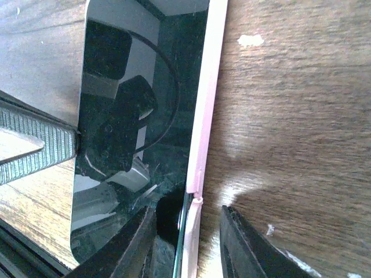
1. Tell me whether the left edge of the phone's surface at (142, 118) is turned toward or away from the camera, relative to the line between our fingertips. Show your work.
Normal (right, down, forward): [-0.51, 0.04, -0.86]
Line between the fingertips: [1.00, 0.00, -0.01]
Result: Away.
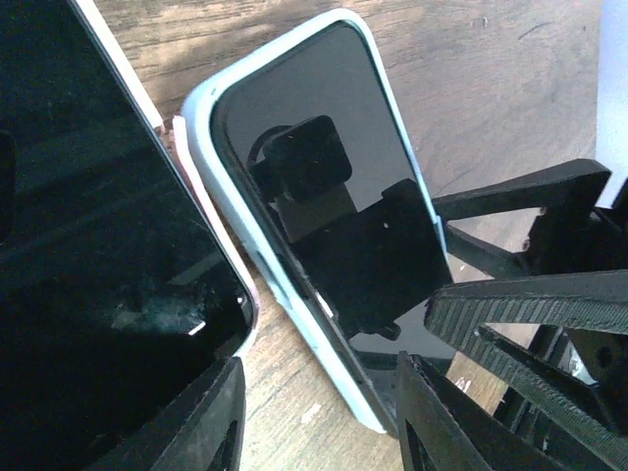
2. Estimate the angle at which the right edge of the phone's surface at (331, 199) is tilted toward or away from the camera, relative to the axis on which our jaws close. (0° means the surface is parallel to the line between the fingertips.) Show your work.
Normal (right, down, forward): [0.68, 0.08, -0.73]
Line between the fingertips: [1.00, -0.01, -0.02]
Result: 44 deg away.
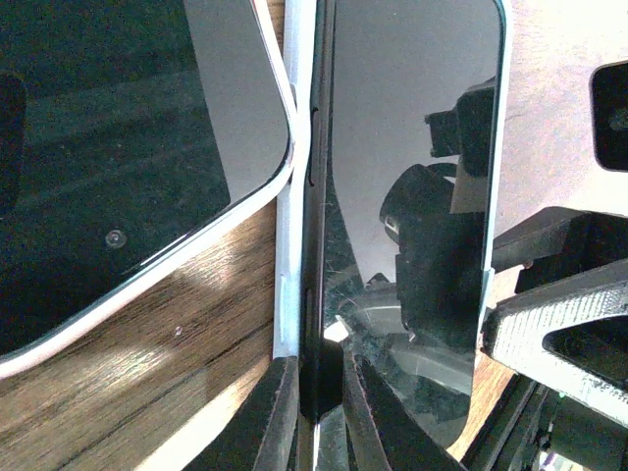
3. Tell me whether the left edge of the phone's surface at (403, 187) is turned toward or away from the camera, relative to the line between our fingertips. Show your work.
Normal (right, down, forward): [0.54, 0.14, -0.83]
Line between the fingertips: [1.00, -0.01, -0.02]
Result: Toward.
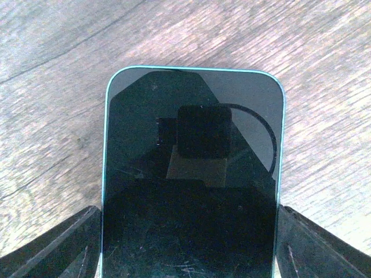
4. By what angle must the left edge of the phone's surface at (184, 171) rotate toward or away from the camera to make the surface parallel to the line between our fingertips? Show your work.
Normal (right, down, forward): [-0.04, 0.03, -1.00]
Line between the fingertips: [1.00, 0.00, -0.01]
Result: Turn it 2 deg toward the camera.
